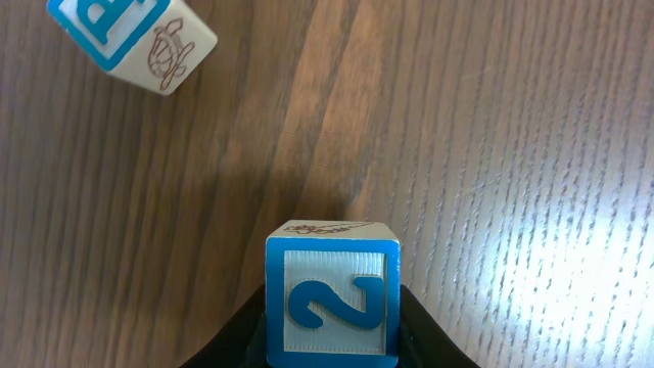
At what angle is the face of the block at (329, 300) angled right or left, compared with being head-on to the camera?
3 degrees left.
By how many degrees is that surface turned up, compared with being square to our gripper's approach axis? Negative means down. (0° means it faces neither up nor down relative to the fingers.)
24
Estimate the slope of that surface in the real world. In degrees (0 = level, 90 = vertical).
4 degrees.
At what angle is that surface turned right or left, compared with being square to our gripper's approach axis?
3 degrees left.
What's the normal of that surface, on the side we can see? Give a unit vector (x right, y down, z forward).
(-0.05, 0.03, -1.00)
